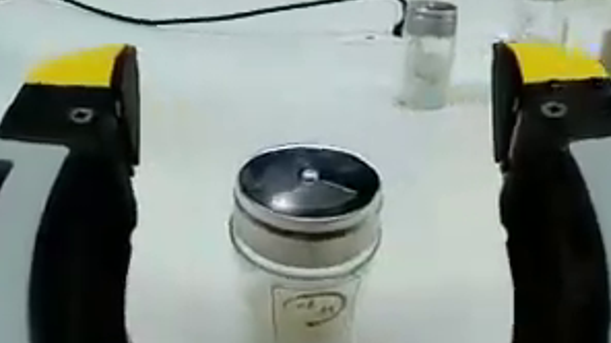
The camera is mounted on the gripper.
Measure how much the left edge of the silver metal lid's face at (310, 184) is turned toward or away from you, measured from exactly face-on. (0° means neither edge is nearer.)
Toward me by 6°.
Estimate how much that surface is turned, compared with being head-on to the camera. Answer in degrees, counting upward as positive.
49
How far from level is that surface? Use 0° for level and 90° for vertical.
2°.
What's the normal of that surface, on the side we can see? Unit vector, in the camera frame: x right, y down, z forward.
[0.07, -0.78, -0.62]
